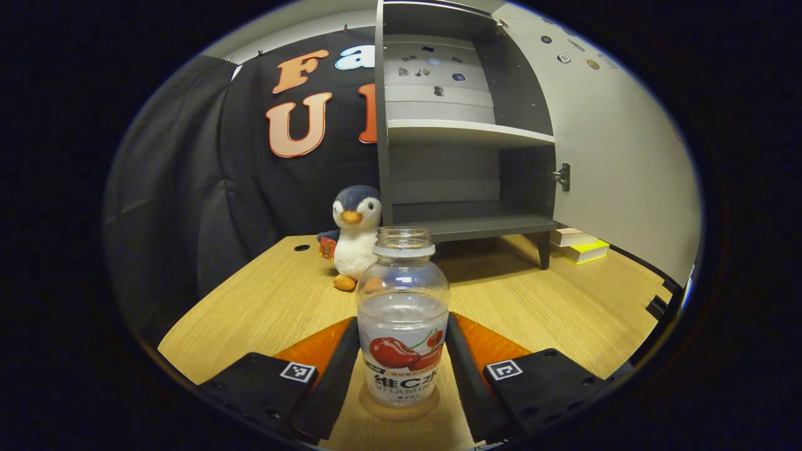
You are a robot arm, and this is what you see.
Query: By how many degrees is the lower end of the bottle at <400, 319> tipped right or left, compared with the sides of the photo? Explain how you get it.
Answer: Ends: lower <396, 408>; upper <402, 227>
Result: 2 degrees left
